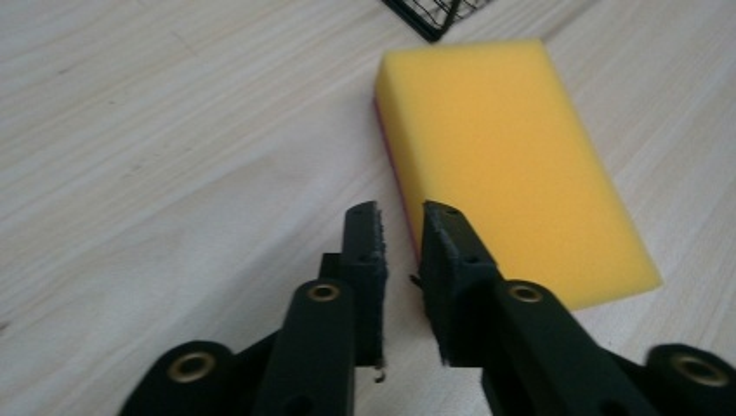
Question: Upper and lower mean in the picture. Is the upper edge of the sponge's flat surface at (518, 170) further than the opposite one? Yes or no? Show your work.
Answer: Normal (right, down, forward): [0.12, -0.34, -0.93]
Result: yes

